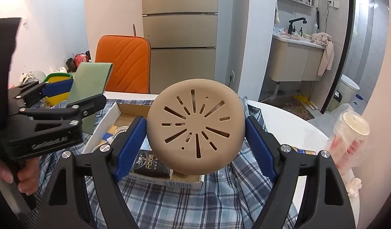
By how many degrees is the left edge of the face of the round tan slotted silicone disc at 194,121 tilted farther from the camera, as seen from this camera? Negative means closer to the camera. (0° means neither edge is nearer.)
4
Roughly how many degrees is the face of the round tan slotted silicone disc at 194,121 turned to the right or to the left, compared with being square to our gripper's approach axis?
To the left by 5 degrees
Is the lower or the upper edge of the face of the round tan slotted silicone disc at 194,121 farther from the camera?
The upper edge
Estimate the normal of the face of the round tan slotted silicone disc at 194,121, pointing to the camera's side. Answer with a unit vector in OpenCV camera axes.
x=-0.06, y=-0.28, z=-0.96
